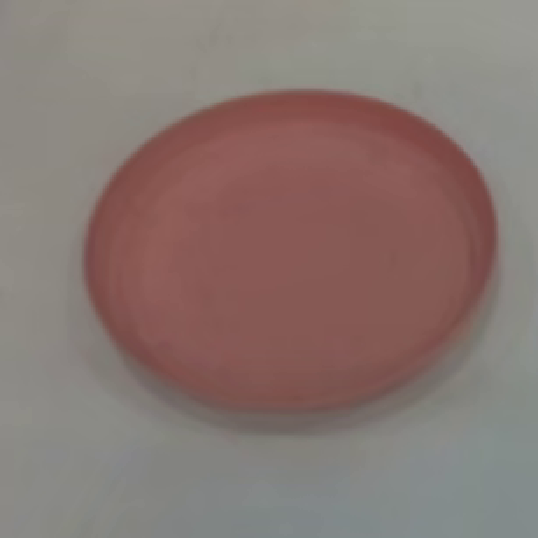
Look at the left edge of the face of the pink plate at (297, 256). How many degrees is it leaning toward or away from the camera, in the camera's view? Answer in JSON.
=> {"direction": "away", "degrees": 8}
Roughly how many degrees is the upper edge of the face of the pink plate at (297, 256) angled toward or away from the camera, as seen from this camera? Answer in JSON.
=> {"direction": "away", "degrees": 40}
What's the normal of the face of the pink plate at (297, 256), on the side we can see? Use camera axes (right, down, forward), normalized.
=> (-0.13, -0.63, -0.77)
